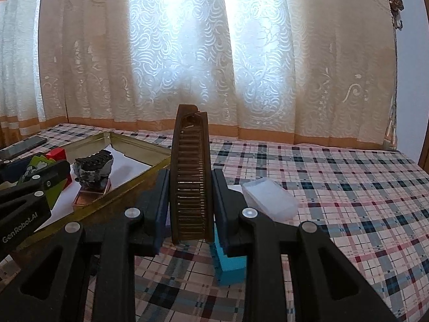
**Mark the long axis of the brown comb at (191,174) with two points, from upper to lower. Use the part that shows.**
(191,104) and (192,243)

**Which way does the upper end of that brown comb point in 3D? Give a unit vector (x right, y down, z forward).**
(-0.07, -0.89, 0.45)

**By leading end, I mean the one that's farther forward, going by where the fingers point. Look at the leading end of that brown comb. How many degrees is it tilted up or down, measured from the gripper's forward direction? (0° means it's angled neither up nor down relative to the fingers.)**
37 deg up

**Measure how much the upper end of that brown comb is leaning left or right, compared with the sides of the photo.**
0 deg

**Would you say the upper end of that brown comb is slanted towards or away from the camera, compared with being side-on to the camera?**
away from the camera

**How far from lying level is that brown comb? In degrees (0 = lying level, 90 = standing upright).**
35 deg

